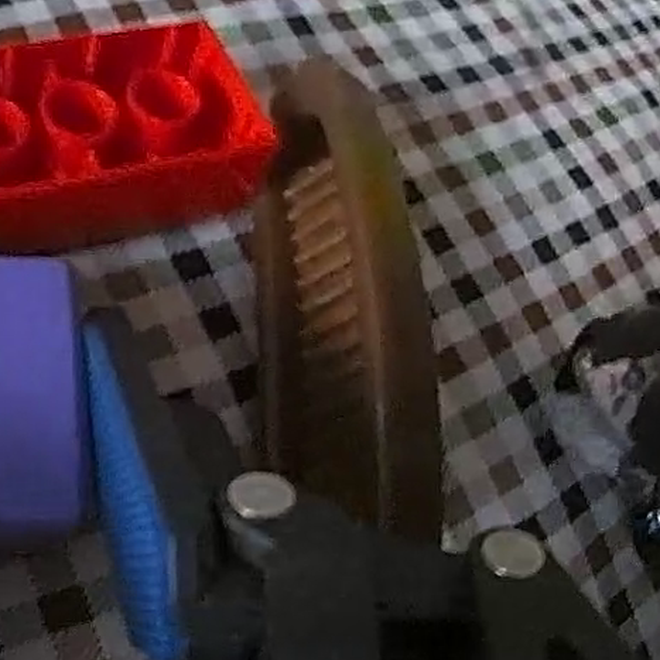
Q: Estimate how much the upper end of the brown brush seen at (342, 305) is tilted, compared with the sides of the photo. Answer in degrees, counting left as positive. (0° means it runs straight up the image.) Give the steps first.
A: Ends: upper (304, 61); lower (358, 550)
Result: 6
